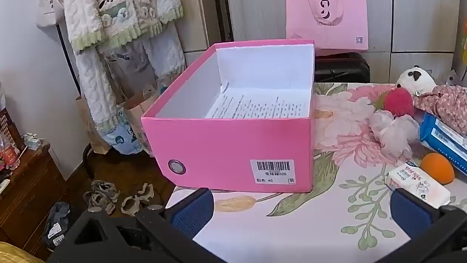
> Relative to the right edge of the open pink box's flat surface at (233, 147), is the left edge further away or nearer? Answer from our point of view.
further away
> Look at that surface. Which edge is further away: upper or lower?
lower
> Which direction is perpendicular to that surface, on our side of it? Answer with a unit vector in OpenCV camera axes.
[-0.26, 0.58, -0.77]
